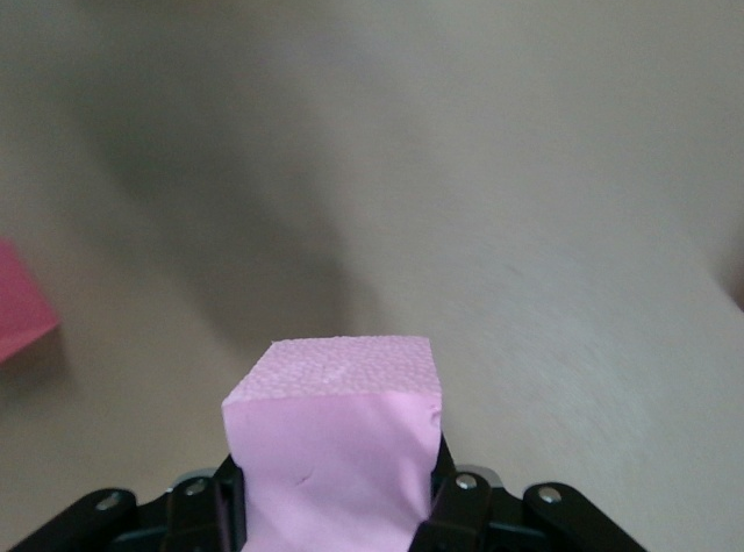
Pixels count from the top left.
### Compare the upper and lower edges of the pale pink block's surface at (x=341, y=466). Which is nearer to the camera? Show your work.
Normal (right, down, forward): x=-0.04, y=0.13, z=-0.99
Result: Upper.

